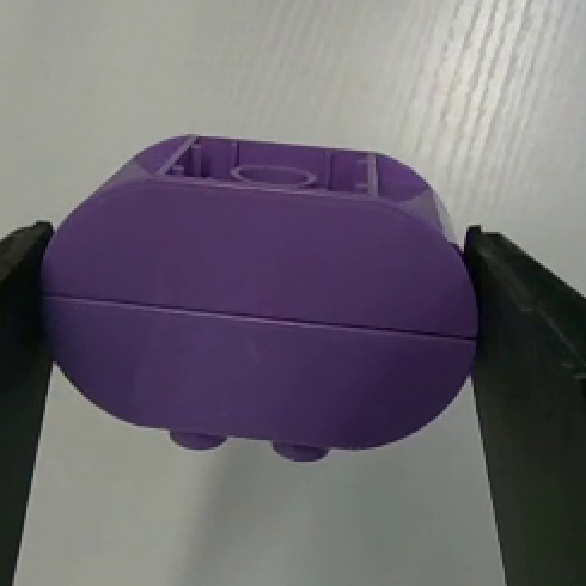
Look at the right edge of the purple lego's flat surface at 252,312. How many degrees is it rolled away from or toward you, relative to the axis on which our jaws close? toward by 3°
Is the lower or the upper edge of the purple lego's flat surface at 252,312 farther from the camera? lower
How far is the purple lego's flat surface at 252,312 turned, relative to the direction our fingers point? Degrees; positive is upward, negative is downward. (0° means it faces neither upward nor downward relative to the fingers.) 38
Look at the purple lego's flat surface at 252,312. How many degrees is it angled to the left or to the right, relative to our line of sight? left by 6°
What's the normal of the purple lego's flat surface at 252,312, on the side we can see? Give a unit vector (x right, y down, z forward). x=-0.06, y=0.36, z=-0.93
